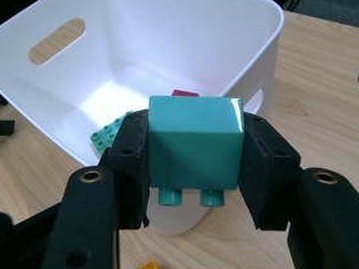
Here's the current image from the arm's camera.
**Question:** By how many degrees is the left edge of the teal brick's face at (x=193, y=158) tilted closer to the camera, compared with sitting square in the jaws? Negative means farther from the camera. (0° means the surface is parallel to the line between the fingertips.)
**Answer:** -3

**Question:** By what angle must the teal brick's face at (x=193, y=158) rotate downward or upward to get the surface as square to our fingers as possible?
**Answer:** turn it 2 deg up

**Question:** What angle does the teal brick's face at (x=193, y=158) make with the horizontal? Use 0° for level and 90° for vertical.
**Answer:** 57 deg

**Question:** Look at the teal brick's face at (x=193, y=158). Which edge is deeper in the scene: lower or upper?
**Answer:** lower

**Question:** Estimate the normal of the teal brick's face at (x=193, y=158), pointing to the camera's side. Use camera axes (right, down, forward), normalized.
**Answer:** x=-0.02, y=0.36, z=-0.93

